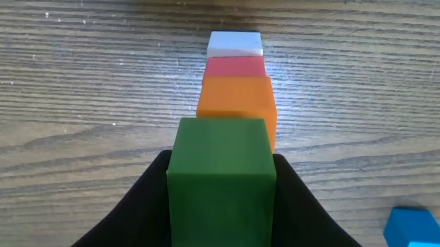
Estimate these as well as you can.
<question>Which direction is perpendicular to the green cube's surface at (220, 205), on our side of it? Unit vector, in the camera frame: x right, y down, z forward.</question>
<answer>[-0.02, 0.38, -0.93]</answer>
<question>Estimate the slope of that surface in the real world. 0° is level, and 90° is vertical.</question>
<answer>10°.</answer>
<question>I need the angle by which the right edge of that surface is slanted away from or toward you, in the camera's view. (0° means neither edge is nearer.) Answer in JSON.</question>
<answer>{"direction": "toward", "degrees": 1}</answer>
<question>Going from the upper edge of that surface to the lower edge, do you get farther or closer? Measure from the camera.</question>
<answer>Farther.</answer>
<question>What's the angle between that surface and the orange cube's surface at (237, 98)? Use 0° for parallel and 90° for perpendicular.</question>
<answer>74°.</answer>
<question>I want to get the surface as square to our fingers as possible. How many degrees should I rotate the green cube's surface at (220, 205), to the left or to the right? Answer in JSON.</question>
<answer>{"turn": "none", "degrees": 0}</answer>
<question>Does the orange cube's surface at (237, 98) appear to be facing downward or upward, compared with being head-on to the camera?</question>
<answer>Up.</answer>
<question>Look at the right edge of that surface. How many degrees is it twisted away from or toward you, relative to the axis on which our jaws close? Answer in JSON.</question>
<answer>{"direction": "toward", "degrees": 2}</answer>
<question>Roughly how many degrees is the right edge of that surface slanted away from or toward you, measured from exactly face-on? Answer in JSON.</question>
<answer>{"direction": "none", "degrees": 0}</answer>
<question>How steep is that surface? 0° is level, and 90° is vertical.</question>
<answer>85°.</answer>
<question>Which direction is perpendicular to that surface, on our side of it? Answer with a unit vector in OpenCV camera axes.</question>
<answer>[-0.02, -0.79, -0.61]</answer>
